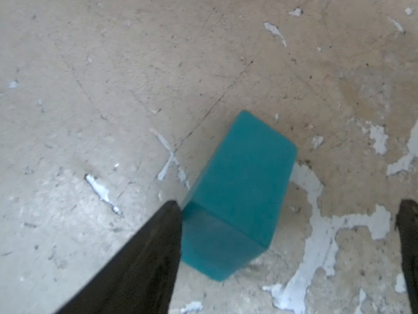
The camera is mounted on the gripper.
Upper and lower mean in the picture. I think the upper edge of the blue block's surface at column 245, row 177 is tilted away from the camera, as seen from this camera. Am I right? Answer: yes
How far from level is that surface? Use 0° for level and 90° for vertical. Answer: 39°
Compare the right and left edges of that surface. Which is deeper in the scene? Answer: right
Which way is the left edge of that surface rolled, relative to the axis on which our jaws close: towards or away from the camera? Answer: towards
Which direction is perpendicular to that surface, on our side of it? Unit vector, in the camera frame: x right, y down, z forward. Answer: [0.27, -0.35, -0.90]
